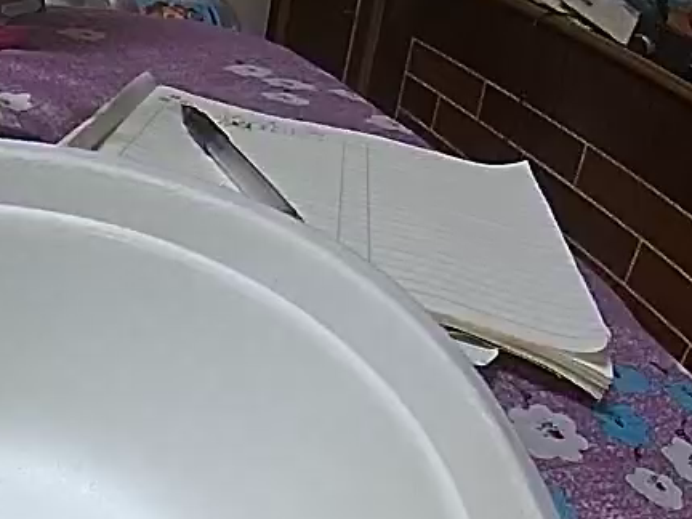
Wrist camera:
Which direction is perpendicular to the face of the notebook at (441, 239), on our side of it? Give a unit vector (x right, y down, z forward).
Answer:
x=0.16, y=-0.91, z=-0.37
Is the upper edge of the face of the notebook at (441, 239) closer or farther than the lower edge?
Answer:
farther
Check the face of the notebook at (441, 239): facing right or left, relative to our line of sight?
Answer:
right
